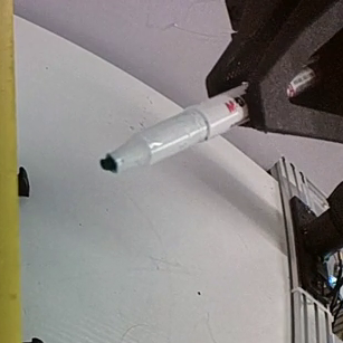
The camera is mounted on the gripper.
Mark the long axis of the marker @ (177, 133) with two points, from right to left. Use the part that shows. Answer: (252, 99) and (102, 169)
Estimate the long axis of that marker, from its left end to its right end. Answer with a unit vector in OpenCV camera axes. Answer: x=0.71, y=-0.38, z=0.59
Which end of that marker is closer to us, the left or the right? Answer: Left.
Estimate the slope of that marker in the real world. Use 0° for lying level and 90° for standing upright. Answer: 20°.
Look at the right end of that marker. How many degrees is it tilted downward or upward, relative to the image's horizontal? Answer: 25° up.
